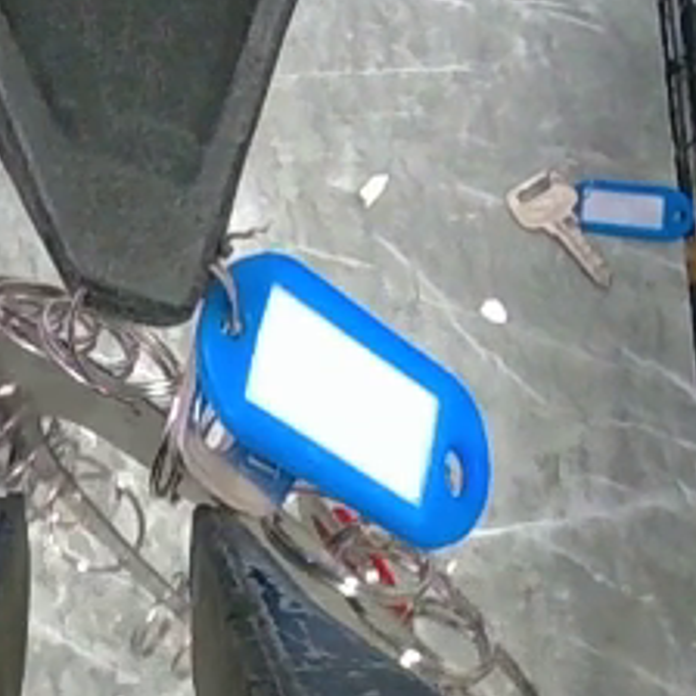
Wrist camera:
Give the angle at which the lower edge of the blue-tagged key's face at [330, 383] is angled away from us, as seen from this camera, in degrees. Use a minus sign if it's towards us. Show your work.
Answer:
Normal (right, down, forward): x=0.74, y=-0.11, z=-0.66
Result: -7
